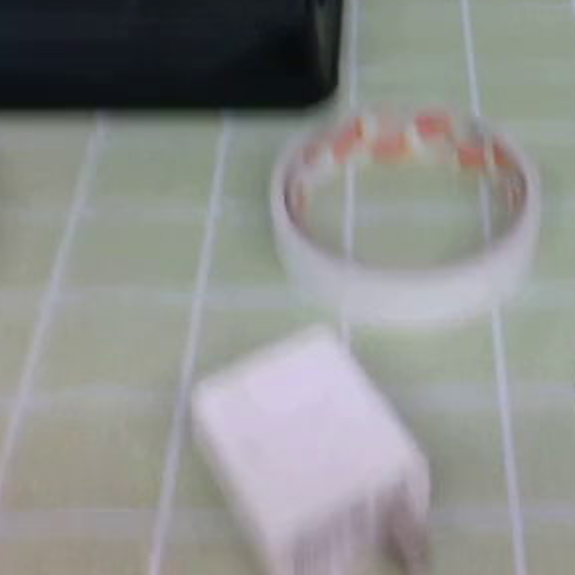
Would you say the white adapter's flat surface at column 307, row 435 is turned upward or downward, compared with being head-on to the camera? Upward.
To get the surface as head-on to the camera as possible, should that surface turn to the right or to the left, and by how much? Turn it 2 deg to the right.
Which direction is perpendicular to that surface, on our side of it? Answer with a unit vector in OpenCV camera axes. x=-0.04, y=-0.66, z=-0.75
